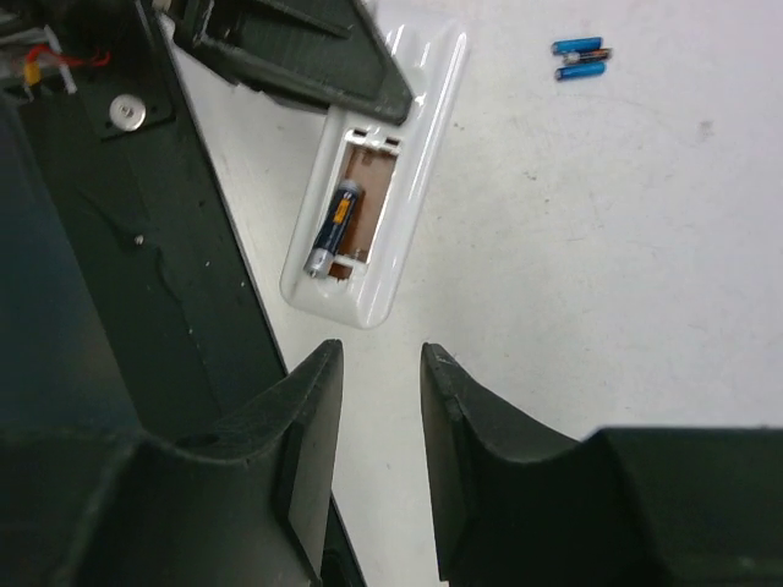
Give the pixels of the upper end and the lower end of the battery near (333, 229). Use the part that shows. (352, 181) and (313, 277)
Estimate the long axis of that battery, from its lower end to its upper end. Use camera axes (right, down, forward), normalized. [0.34, -0.92, 0.21]
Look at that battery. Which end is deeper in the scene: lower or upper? The upper end.
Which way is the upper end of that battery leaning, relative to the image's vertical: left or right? Right.
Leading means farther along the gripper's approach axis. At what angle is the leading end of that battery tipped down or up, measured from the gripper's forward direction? 28 degrees up.
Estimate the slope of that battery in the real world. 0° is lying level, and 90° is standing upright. 14 degrees.
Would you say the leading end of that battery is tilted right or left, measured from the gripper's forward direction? Right.
